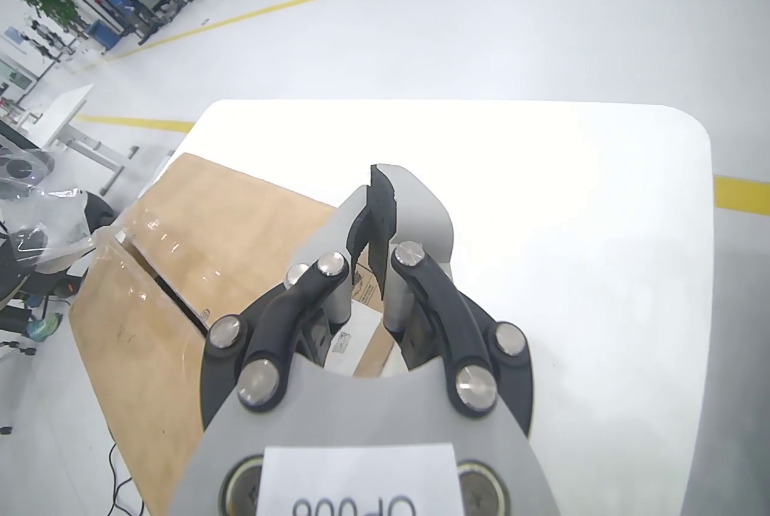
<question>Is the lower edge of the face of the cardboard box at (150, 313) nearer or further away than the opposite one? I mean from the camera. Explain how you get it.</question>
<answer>Normal (right, down, forward): [-0.36, -0.27, -0.89]
Result: nearer</answer>
